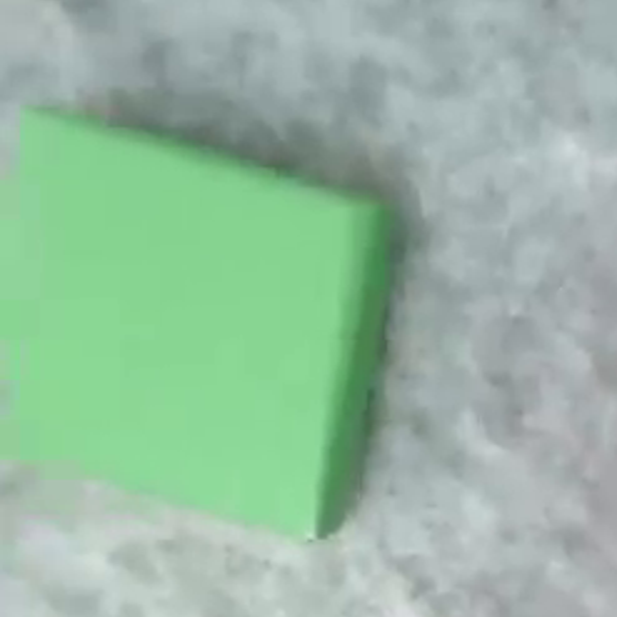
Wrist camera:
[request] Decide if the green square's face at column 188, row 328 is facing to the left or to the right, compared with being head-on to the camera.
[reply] Left.
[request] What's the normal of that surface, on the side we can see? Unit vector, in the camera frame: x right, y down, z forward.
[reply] (-0.39, 0.07, -0.92)
